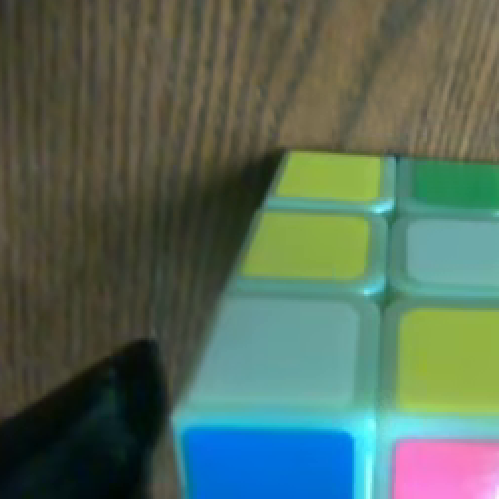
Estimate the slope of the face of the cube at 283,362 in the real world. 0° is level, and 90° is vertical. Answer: 90 degrees
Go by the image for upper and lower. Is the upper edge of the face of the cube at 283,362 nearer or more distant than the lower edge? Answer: More distant
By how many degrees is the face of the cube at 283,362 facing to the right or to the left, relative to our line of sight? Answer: To the left by 2 degrees
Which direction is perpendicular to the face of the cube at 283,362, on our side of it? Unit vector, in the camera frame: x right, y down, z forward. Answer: [-0.04, -0.83, -0.55]
